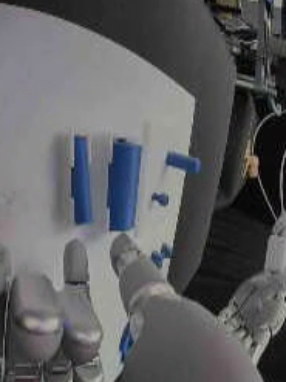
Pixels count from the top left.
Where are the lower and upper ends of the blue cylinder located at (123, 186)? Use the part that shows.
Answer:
(119, 231) and (127, 140)
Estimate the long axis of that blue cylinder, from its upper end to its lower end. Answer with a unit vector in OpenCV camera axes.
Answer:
[-0.15, 0.97, 0.21]
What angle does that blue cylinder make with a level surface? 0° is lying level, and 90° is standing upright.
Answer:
2 degrees
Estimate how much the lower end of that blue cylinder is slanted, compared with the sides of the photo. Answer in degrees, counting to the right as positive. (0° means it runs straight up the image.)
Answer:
-5
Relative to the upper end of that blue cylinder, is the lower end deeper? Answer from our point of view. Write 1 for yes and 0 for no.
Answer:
1
